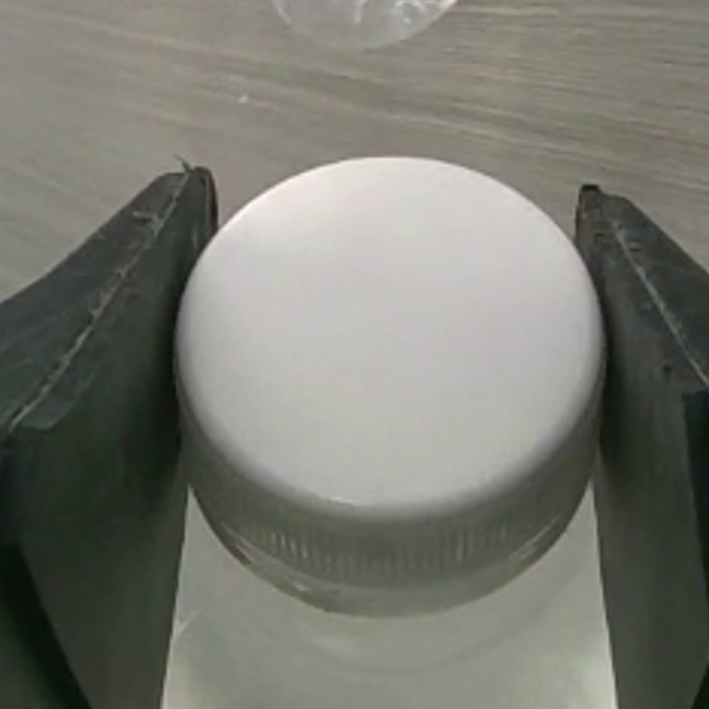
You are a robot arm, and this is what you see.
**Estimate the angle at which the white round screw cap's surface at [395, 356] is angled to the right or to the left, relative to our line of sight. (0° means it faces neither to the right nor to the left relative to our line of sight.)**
2° to the left

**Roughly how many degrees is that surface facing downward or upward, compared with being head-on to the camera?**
29° upward

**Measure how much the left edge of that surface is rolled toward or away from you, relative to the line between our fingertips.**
2° away from me

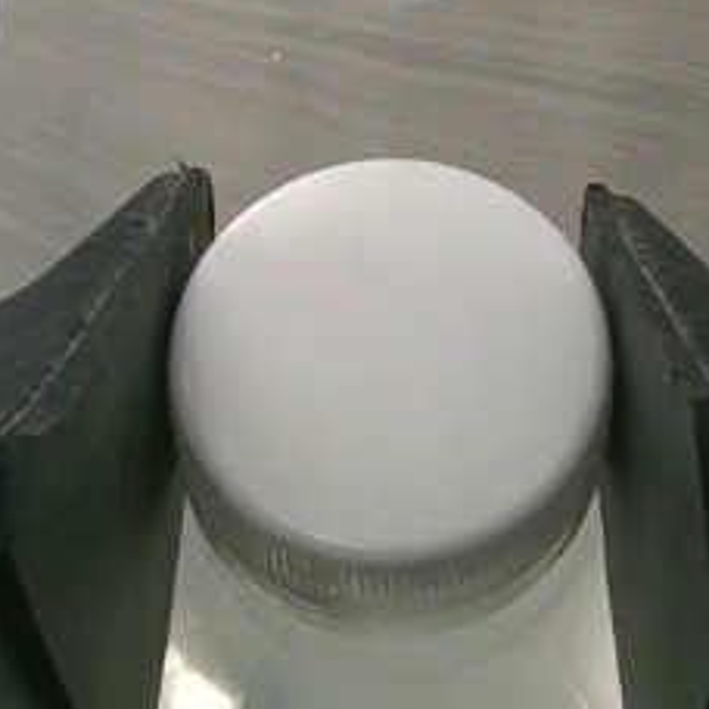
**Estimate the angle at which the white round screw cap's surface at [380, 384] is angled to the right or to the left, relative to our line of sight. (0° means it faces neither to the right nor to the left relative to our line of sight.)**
4° to the left

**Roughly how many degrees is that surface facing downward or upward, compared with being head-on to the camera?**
22° upward

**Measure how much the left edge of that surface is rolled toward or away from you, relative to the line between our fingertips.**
3° away from me

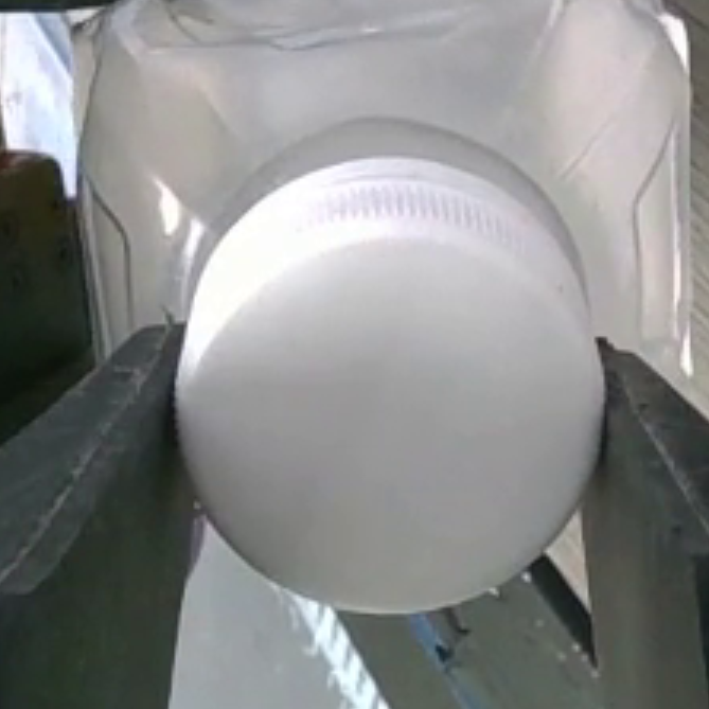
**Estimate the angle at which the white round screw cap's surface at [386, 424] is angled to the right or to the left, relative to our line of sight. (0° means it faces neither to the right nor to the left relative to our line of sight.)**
2° to the left

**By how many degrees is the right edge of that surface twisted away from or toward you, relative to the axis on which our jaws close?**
0°

